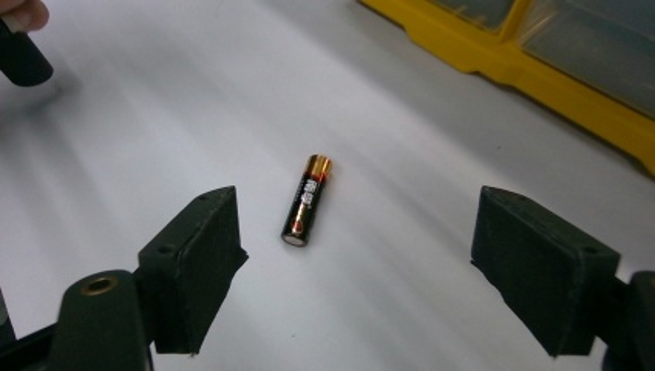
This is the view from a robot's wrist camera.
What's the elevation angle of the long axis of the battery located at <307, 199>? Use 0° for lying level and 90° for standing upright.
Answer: 3 degrees
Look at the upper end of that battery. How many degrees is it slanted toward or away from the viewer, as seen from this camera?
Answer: 24 degrees away from the viewer
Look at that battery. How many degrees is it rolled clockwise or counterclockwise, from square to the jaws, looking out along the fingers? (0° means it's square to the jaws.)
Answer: 22 degrees clockwise
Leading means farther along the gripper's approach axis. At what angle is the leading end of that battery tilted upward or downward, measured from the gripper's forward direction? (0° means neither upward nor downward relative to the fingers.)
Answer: 44 degrees upward
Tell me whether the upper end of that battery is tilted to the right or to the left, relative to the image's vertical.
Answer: to the right
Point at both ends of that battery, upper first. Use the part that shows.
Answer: <322, 155> and <291, 244>
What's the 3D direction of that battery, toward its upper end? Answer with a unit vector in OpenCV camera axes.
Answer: (0.28, -0.85, 0.45)
